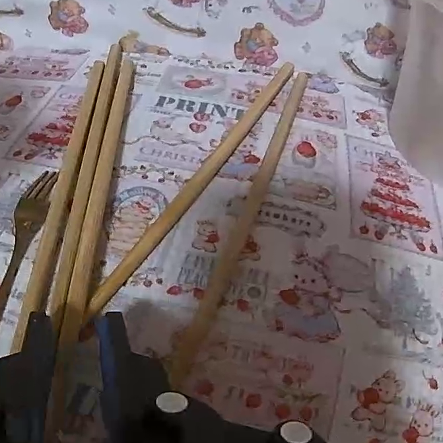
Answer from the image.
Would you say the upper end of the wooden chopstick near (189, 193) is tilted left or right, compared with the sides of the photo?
right
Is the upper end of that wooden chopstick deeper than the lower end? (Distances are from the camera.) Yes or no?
yes
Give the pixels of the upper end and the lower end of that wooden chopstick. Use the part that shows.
(290, 63) and (81, 319)
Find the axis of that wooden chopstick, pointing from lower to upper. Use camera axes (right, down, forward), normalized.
(0.47, -0.64, 0.60)
